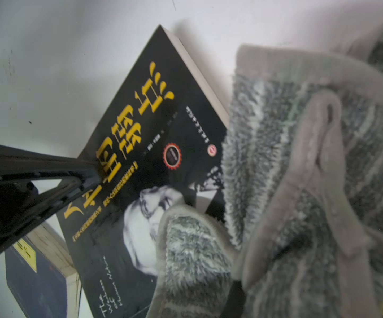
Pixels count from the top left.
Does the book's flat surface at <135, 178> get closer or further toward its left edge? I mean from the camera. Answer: Further
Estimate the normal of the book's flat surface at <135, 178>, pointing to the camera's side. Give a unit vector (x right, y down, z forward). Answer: [-0.66, 0.06, -0.75]
